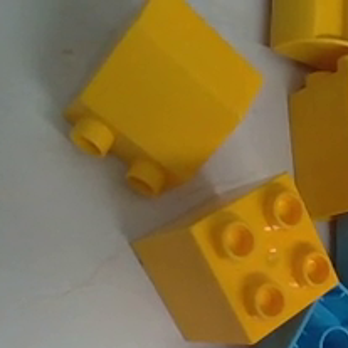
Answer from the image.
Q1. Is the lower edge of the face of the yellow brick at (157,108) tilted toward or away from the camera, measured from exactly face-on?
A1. away

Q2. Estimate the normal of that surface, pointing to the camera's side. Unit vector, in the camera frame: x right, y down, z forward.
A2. (-0.05, 0.42, -0.91)

